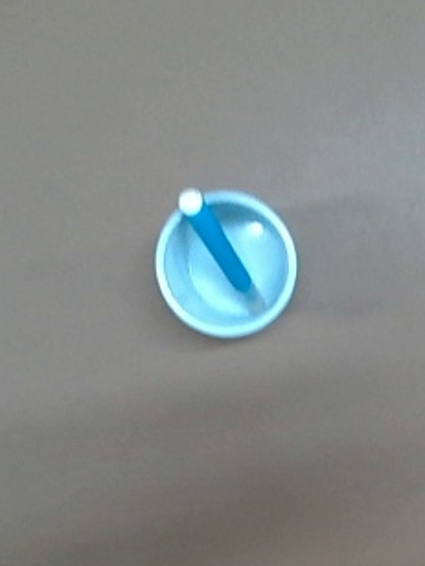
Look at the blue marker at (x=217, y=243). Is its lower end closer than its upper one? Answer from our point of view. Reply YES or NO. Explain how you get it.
Ends: lower (x=248, y=293); upper (x=184, y=190)
Axis, upper to lower (right, down, forward): (0.33, 0.47, 0.82)
Result: NO
